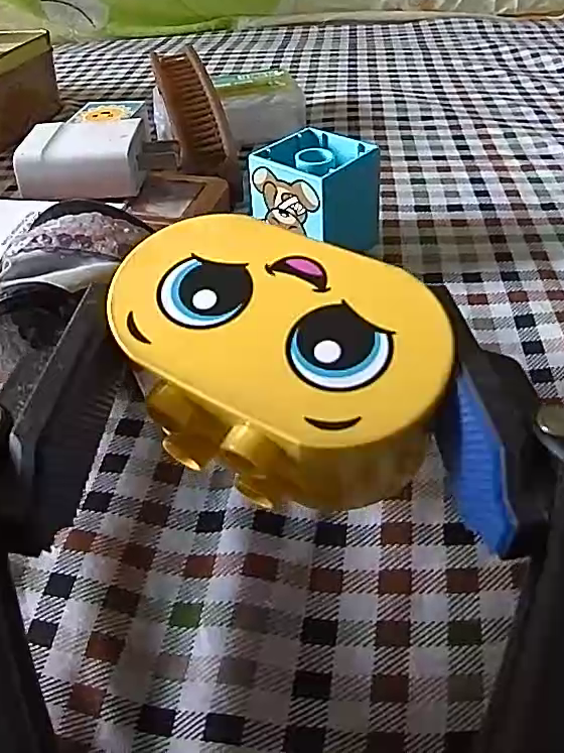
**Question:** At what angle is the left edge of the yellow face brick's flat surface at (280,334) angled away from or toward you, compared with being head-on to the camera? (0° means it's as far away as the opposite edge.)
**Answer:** 5 degrees away

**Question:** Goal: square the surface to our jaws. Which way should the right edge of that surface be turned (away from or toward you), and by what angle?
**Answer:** Turn it 5 degrees away from me

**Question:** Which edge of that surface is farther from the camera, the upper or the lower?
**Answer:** Upper

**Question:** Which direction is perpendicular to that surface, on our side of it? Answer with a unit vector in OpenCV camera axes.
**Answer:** (-0.07, -0.50, -0.86)

